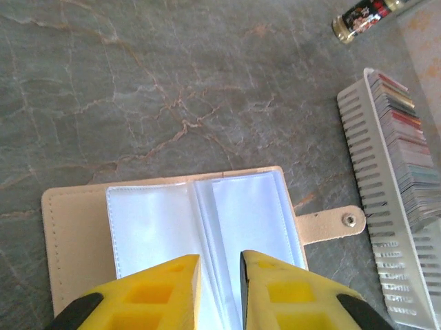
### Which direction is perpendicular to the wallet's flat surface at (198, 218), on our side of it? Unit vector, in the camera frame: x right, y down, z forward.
(0.53, -0.29, -0.79)

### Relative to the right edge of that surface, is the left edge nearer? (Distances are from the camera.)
Yes.

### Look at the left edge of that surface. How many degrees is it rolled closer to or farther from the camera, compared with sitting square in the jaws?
Closer by 33°.

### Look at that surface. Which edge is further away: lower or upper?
Upper.

